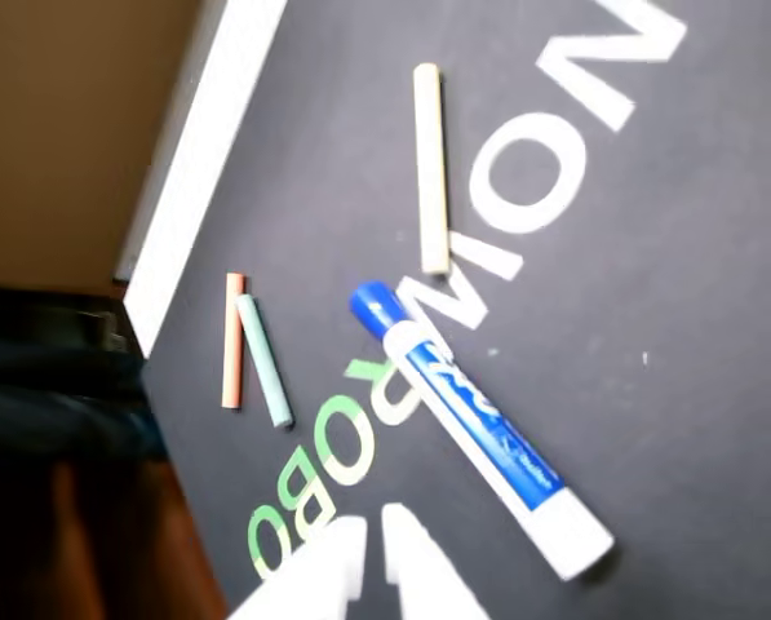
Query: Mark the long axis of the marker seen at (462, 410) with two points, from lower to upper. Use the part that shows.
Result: (592, 564) and (359, 287)
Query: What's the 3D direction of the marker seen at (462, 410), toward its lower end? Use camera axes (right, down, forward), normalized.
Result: (0.56, 0.66, -0.50)
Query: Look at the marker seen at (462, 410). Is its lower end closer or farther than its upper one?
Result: closer
